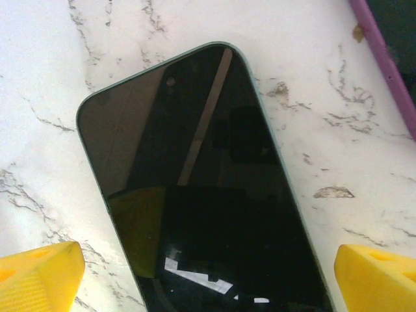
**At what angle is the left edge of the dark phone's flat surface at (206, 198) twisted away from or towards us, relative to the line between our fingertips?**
Away by 9 deg.

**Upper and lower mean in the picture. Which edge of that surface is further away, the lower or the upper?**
Lower.

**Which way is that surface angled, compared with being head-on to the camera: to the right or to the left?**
Left.

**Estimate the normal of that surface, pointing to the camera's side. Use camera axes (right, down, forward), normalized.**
(-0.16, 0.08, -0.98)

